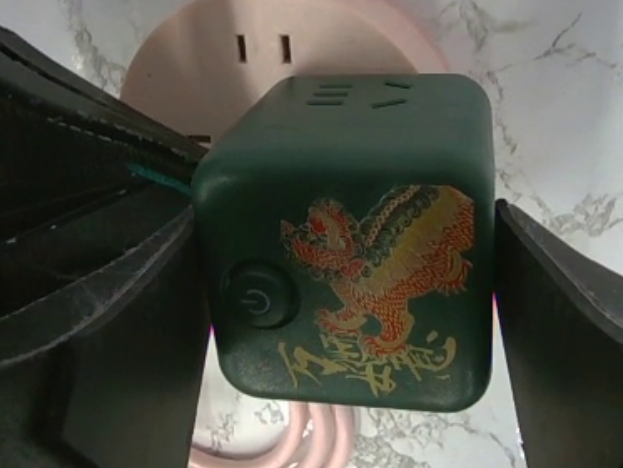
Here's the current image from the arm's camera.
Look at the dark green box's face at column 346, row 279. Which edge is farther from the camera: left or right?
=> Left
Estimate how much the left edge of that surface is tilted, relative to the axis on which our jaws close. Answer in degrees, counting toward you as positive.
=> -9
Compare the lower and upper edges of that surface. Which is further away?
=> Lower
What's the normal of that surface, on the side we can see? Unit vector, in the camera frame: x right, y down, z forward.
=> [-0.23, 0.48, -0.85]
